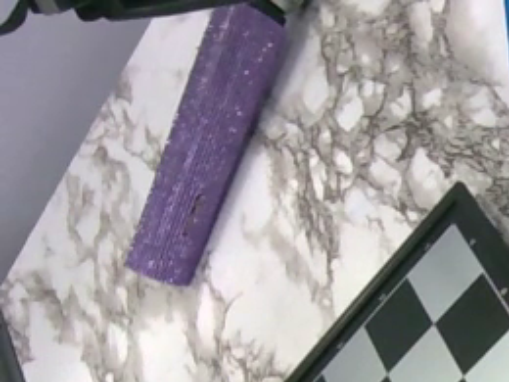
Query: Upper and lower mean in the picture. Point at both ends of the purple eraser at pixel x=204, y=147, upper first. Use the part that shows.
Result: x=255, y=8 and x=156, y=280
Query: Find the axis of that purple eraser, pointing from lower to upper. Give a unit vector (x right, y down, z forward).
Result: x=0.39, y=-0.92, z=-0.03
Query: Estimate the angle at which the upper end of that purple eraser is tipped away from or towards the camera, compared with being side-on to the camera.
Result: Towards by 1°
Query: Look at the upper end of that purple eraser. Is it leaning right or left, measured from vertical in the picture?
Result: Right
